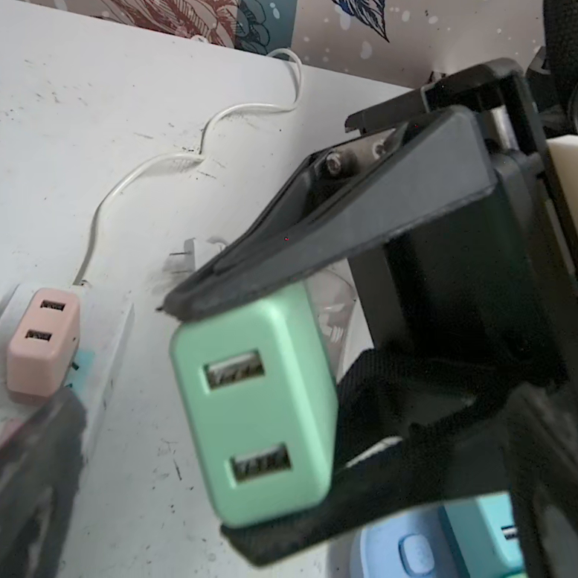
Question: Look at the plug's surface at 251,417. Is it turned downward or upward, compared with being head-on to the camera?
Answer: Down

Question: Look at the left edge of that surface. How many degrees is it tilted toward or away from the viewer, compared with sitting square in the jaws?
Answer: Away by 8 deg

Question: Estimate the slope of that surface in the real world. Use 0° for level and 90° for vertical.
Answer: 56 deg

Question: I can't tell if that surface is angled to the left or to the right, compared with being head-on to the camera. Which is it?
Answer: Left

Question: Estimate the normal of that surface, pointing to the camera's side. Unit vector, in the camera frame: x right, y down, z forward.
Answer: x=-0.12, y=0.27, z=-0.95

